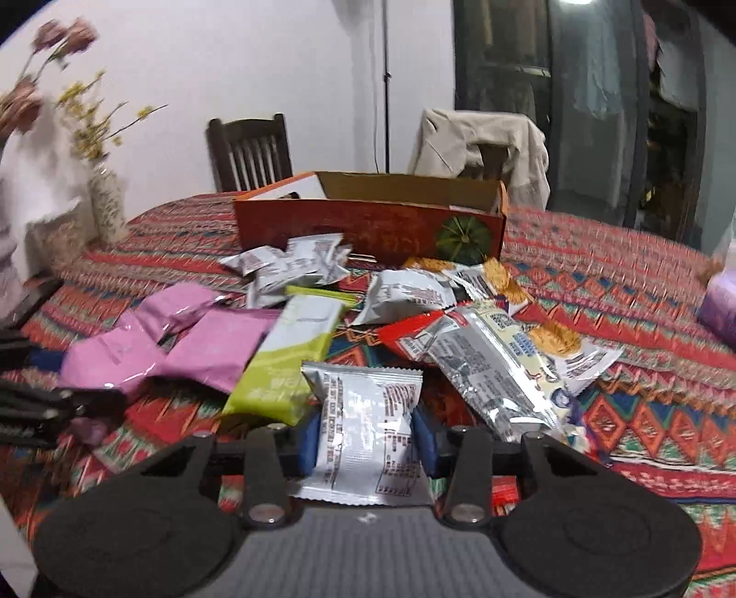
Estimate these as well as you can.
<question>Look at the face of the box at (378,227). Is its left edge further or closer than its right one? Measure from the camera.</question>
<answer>further</answer>
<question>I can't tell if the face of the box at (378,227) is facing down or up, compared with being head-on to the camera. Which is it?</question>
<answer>down</answer>
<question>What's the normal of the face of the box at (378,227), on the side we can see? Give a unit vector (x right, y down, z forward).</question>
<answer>(-0.34, 0.47, -0.81)</answer>
